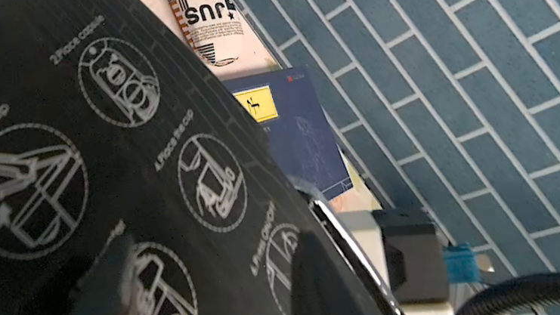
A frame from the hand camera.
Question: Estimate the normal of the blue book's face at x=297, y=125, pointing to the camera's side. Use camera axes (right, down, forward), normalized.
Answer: [0.71, -0.30, -0.64]

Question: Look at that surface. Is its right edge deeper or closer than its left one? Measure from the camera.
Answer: deeper

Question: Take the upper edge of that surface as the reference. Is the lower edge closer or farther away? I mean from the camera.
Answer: closer

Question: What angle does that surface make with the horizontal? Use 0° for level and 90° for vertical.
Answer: 1°

